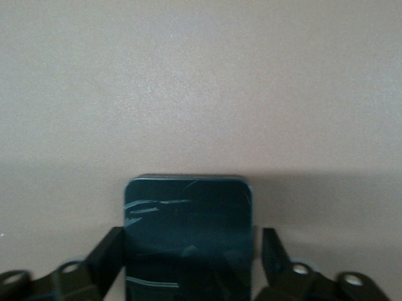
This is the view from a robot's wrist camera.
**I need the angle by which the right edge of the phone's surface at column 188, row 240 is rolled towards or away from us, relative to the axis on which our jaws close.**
2° towards us

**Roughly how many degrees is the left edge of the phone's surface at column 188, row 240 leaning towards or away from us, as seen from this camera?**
7° away from us

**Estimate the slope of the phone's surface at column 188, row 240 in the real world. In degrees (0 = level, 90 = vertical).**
1°

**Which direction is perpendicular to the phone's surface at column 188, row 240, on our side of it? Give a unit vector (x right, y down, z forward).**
(-0.07, 0.02, -1.00)

